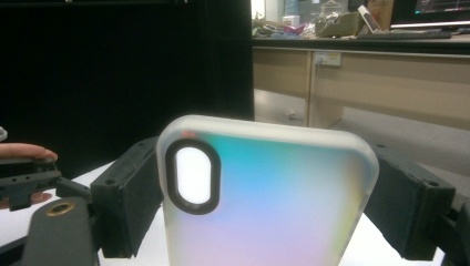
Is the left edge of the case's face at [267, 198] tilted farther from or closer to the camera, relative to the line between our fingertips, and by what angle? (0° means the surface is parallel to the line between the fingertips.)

5° farther from the camera

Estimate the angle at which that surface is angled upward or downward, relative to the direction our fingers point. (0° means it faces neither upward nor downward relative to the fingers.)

8° downward

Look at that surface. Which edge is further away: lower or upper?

The lower edge

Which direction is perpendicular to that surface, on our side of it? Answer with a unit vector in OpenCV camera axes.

[-0.08, 0.42, -0.91]

